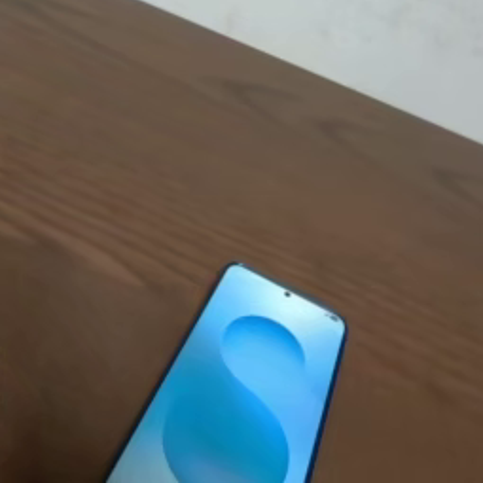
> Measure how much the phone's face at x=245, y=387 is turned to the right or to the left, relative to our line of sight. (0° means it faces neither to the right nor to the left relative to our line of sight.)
right by 23°
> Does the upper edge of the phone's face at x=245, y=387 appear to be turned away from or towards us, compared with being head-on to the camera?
away
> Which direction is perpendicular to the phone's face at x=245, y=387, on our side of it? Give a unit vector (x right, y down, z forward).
(0.33, -0.68, -0.65)
